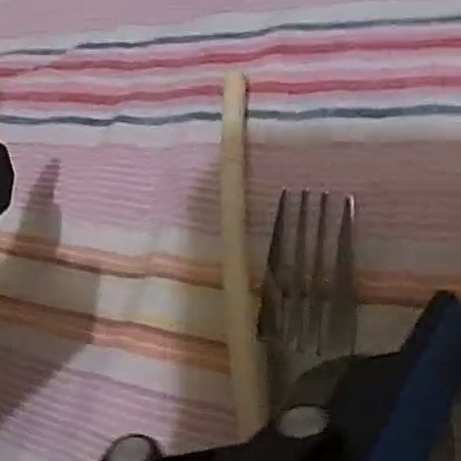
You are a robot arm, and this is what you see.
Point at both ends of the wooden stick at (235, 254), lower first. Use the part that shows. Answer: (255, 436) and (237, 71)
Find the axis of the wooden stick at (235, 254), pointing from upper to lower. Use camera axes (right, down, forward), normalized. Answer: (0.01, 0.87, -0.50)
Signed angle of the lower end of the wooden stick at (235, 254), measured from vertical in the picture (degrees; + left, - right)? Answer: -3
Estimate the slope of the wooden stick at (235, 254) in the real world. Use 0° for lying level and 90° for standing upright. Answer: 0°.
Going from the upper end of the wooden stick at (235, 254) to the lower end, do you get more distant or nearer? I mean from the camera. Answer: Nearer.
